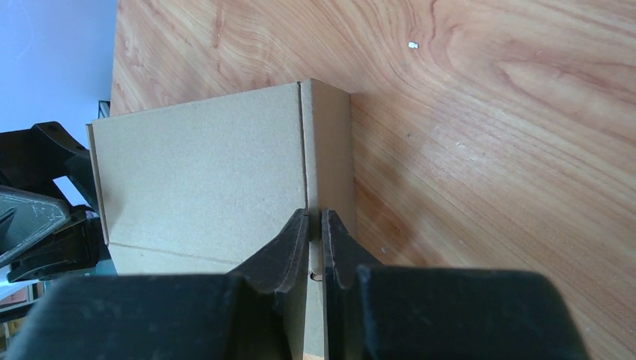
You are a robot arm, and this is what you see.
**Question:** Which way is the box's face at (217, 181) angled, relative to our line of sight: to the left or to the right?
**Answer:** left

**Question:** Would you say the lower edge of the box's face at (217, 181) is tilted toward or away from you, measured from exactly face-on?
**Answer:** away

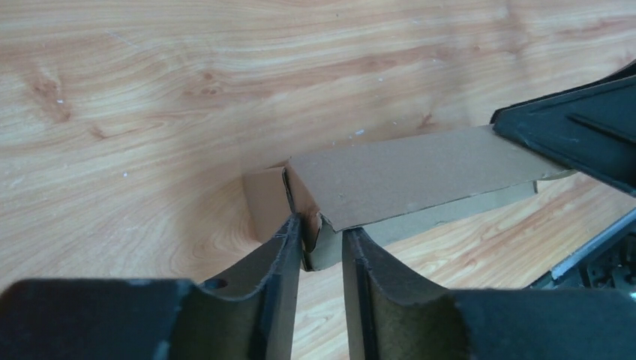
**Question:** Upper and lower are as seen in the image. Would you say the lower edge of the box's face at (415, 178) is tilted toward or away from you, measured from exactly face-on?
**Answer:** toward

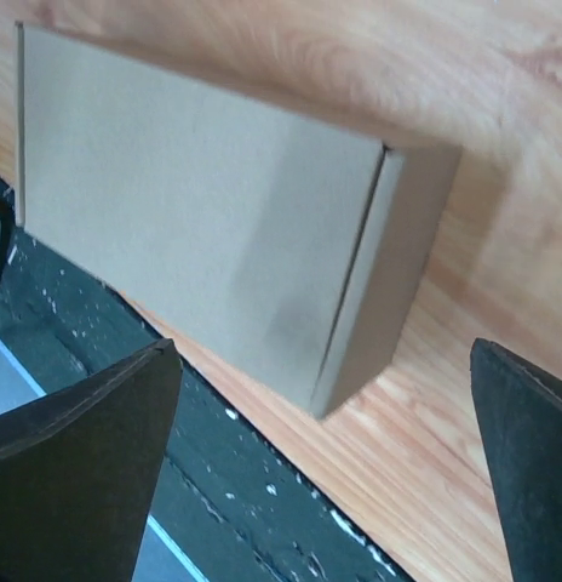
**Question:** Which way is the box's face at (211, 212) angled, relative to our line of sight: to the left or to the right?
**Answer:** left

